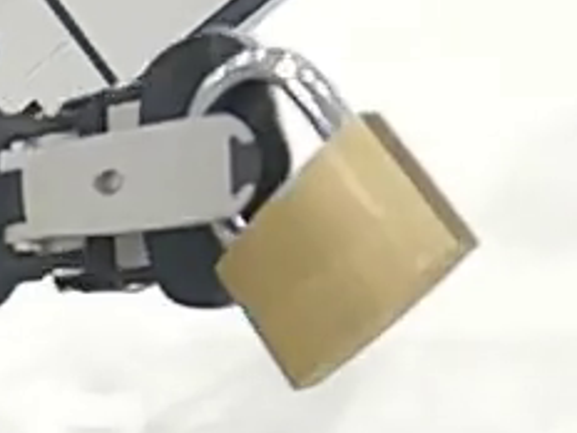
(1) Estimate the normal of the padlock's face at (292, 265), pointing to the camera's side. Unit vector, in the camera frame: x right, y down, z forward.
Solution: (-0.54, 0.11, -0.84)
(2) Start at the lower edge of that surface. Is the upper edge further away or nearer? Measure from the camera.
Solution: nearer
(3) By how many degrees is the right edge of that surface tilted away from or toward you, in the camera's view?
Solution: 33 deg toward
